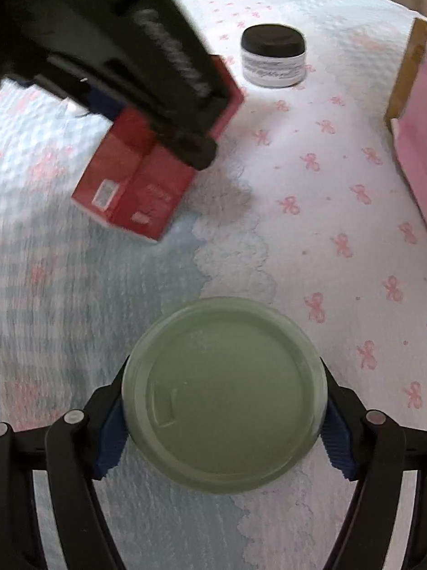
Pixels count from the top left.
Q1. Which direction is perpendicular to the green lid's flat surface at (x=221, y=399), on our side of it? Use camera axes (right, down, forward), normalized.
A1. x=-0.04, y=-0.31, z=-0.95

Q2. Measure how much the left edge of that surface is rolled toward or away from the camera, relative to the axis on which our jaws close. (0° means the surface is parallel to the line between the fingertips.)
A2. away from the camera by 1°

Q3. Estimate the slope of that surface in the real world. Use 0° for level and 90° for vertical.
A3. 4°

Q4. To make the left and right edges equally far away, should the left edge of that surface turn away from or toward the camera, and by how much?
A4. turn it toward the camera by 1°

